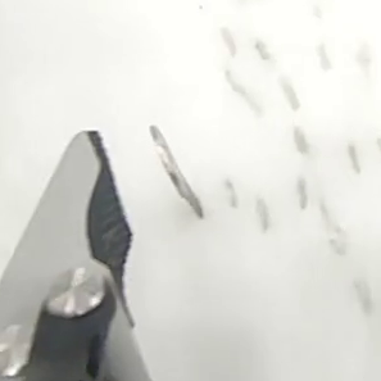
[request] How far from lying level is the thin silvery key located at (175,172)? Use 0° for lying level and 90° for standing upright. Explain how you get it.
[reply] Ends: lower (200,218); upper (150,126)
Axis, upper to lower (right, down, forward): [0.47, 0.85, -0.22]
Up: [-0.07, -0.21, -0.98]
Result: 0 degrees
